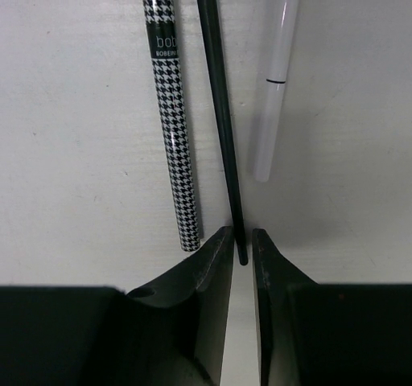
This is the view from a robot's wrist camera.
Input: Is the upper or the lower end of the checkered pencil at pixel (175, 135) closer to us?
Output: the upper end
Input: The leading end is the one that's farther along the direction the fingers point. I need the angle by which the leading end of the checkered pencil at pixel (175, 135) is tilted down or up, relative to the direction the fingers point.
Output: up by 71°
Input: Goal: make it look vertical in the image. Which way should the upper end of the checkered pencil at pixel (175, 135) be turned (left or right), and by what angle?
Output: turn it right by 8°
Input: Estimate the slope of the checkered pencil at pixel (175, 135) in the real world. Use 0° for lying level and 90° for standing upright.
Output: 1°
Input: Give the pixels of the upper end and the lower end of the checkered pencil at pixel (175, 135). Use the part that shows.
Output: (158, 0) and (191, 251)
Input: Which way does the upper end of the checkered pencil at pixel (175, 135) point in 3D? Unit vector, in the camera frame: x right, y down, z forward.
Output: [-0.08, -0.86, -0.50]
